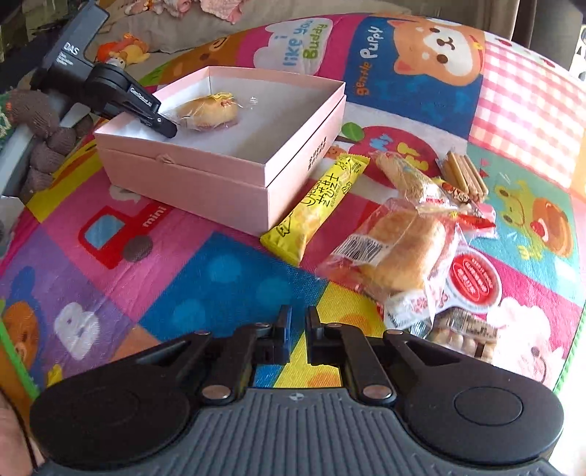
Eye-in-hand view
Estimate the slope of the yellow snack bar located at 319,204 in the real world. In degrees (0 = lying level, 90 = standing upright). 3 degrees
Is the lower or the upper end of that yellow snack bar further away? the upper end
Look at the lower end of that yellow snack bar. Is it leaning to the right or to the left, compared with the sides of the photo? to the left
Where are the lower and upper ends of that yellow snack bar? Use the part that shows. 276,256 and 361,152
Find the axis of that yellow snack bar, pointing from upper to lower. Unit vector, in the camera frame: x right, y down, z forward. [-0.54, 0.67, -0.51]
